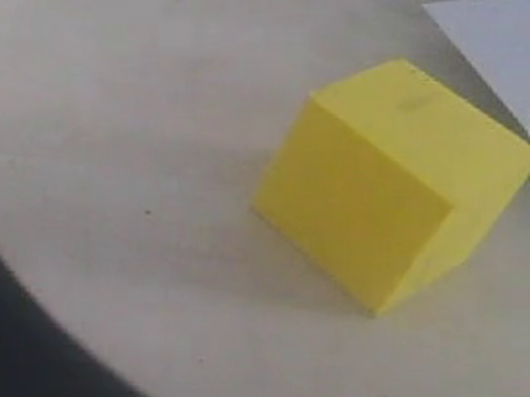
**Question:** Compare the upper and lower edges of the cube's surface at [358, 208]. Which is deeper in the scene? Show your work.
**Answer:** Normal (right, down, forward): (-0.61, 0.33, -0.72)
Result: The lower edge

